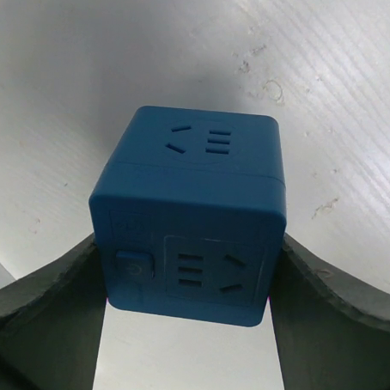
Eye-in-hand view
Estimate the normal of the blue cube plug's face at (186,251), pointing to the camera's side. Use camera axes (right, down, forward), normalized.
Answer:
[-0.11, 0.57, -0.81]
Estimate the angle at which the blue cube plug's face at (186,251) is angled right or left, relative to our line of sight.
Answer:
10° left.
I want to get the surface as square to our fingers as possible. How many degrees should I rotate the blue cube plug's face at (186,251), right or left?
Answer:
Turn it 7° right.
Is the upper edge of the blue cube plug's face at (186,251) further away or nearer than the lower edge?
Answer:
Nearer.
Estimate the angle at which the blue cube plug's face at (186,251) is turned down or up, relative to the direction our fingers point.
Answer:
16° up.
